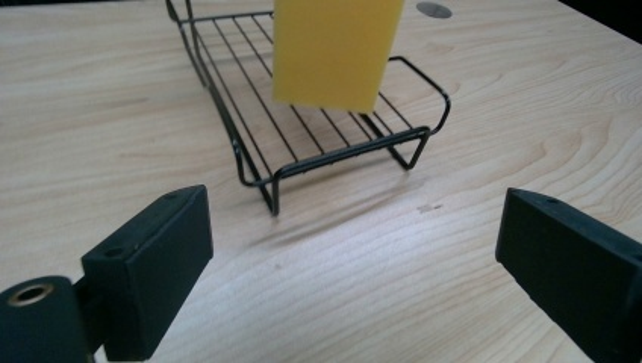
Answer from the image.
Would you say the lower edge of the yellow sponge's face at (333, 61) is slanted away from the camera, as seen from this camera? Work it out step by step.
Normal (right, down, forward): [0.00, 0.75, -0.66]
Result: yes
